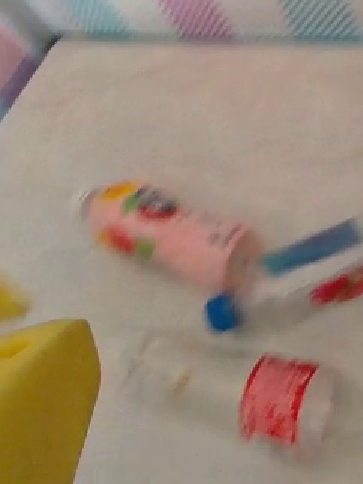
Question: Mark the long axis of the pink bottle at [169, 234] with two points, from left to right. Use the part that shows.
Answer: [82, 194] and [252, 272]

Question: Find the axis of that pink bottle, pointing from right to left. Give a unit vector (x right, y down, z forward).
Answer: [-0.74, -0.36, 0.56]

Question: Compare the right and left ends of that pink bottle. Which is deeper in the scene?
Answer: the left end

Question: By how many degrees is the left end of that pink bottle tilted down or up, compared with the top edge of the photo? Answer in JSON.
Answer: {"direction": "up", "degrees": 25}

